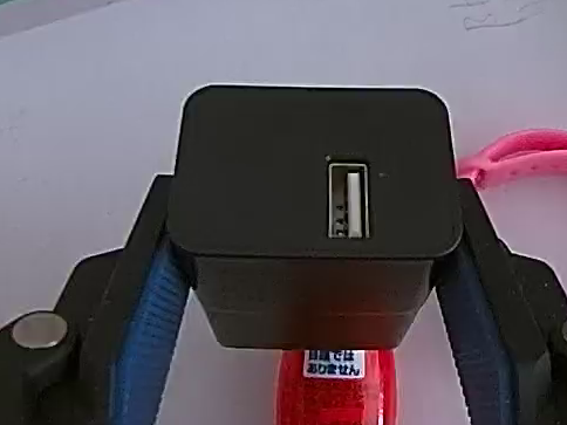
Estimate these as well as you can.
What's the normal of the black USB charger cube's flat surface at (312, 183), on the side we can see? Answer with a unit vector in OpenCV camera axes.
[-0.14, -0.23, -0.96]

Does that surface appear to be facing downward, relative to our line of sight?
no

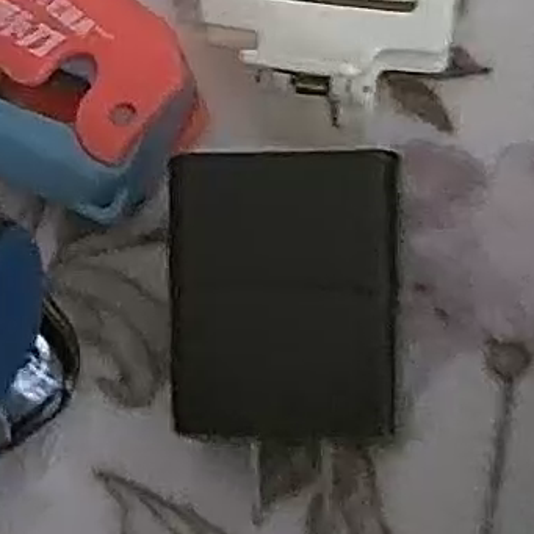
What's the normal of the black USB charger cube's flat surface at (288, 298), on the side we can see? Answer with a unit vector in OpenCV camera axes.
[-0.13, -0.17, -0.98]

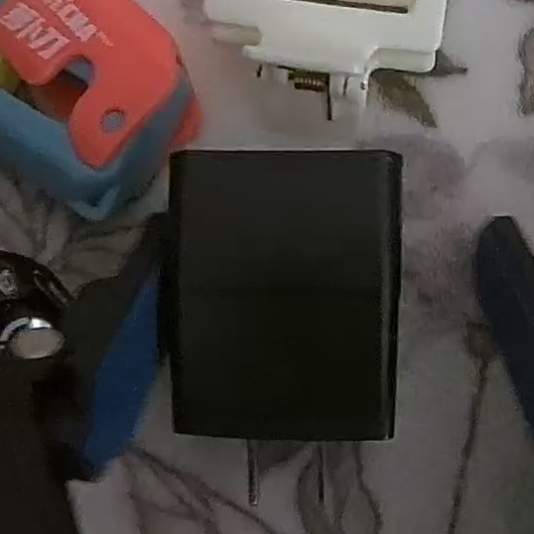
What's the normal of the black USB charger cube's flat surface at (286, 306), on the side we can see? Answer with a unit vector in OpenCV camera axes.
[-0.09, -0.04, -0.99]

